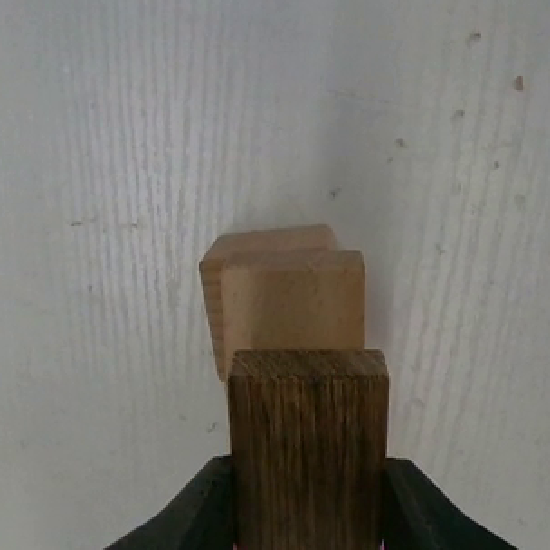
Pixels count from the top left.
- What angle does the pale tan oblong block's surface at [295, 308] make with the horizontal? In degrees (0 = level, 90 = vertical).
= 21 degrees
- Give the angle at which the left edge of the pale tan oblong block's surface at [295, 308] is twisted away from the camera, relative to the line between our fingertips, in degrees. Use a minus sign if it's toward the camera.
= 4
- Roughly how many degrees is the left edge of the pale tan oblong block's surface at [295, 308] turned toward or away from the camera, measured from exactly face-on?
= away by 6 degrees
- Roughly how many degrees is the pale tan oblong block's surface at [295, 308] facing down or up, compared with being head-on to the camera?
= up by 5 degrees
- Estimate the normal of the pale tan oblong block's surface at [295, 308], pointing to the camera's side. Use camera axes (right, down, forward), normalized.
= x=-0.13, y=-0.13, z=-0.98
